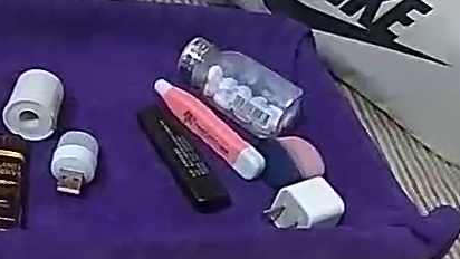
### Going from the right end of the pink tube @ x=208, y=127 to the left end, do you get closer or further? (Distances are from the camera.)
Further

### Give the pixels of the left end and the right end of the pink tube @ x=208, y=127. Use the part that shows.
x=155, y=82 and x=261, y=172

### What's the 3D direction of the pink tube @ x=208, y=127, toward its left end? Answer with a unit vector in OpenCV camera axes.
x=-0.70, y=-0.59, z=0.40

